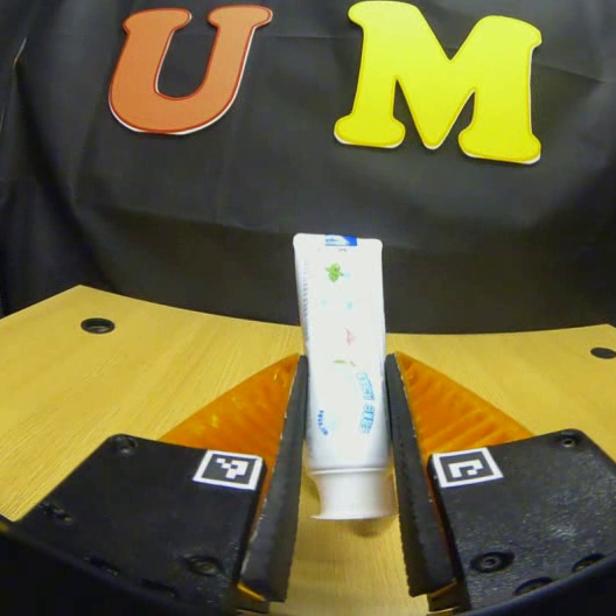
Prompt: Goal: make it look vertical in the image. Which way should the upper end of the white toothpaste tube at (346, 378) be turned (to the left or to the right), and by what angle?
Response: 0 degrees

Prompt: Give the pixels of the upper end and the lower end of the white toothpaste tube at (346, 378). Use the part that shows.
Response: (345, 233) and (348, 519)

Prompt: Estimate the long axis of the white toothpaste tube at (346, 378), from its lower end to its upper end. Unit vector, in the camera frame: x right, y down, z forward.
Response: [0.04, -0.95, 0.31]

